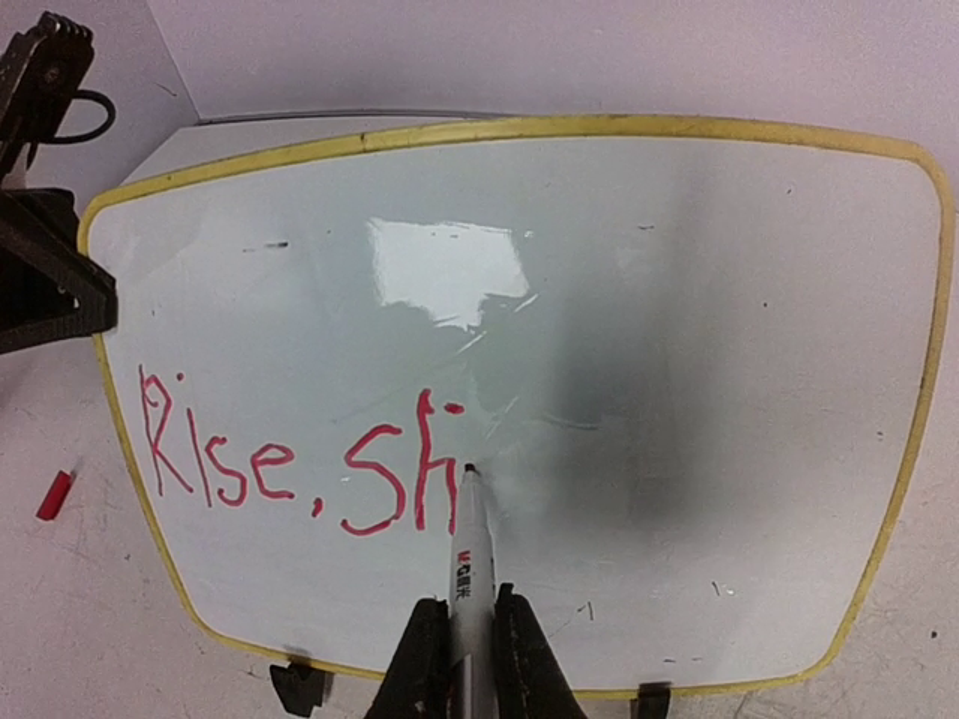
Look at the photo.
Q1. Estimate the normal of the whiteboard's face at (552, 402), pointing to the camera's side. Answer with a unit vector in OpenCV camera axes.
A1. x=-0.15, y=0.31, z=-0.94

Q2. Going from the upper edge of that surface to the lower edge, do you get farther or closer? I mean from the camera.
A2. farther

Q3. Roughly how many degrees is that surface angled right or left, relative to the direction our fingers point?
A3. 10° left

